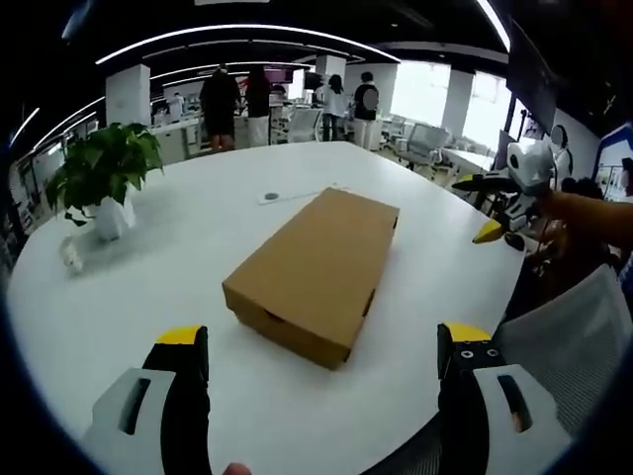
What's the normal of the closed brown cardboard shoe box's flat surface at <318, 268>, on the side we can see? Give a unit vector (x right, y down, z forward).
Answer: x=0.07, y=-0.78, z=-0.63
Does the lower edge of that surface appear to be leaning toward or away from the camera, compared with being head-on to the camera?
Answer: toward
